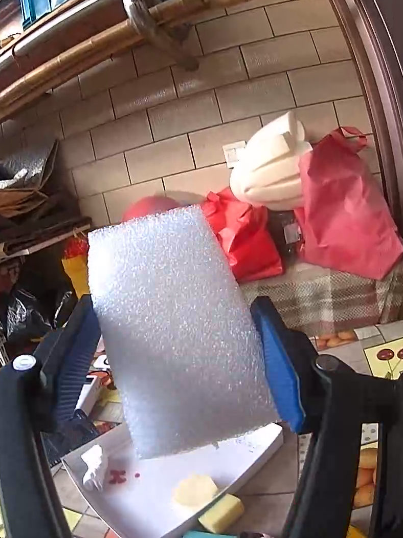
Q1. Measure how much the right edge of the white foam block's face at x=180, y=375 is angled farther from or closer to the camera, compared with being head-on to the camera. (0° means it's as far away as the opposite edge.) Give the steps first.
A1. Normal (right, down, forward): [-0.08, -0.36, -0.93]
Result: 8 deg closer.

